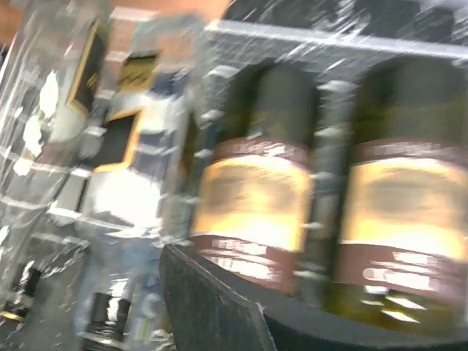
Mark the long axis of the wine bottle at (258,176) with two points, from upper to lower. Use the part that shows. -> (272,62) and (244,286)
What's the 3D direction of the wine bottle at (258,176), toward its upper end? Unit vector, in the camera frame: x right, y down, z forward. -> (0.11, -0.89, 0.44)
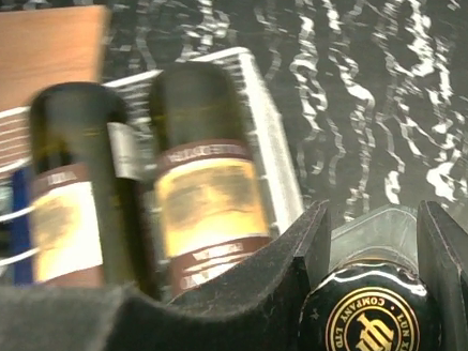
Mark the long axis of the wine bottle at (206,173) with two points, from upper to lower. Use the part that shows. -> (187,62) and (225,283)
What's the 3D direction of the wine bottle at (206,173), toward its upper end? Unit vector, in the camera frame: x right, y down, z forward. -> (-0.18, -0.88, 0.44)
